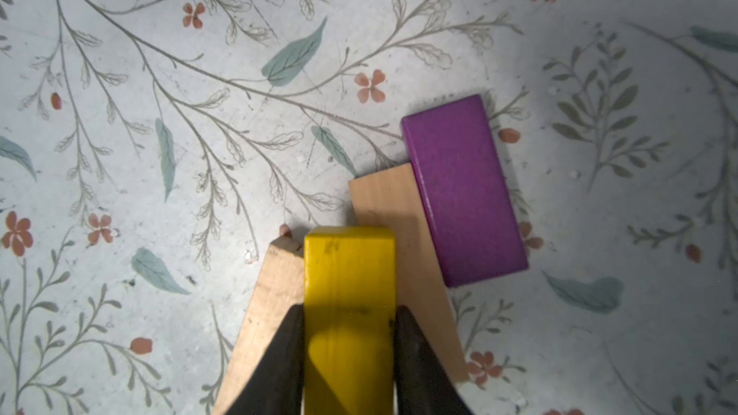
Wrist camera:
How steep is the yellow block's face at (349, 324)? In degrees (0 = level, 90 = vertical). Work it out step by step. Normal (right, down, forward): x=0.04, y=0.09, z=-1.00
Up: x=-0.06, y=0.13, z=-0.99
Result: 6°
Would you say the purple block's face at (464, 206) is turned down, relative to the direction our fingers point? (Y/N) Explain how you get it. Normal (right, down, forward): x=-0.09, y=0.13, z=-0.99
Fingers: x=-0.04, y=-0.57, z=0.82
Result: N
